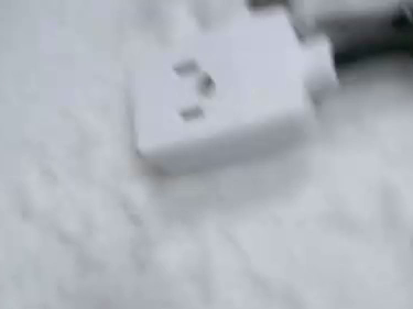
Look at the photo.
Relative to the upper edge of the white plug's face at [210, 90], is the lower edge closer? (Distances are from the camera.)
Yes.
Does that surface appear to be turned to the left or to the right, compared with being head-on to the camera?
To the left.
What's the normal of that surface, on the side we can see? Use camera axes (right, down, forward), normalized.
(-0.43, -0.23, -0.87)
